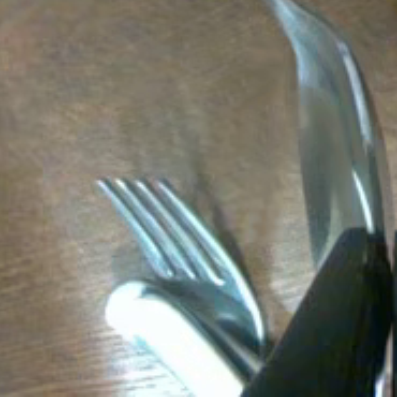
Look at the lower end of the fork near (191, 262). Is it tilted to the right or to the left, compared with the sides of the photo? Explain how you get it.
Ends: lower (266, 361); upper (119, 166)
Result: Right
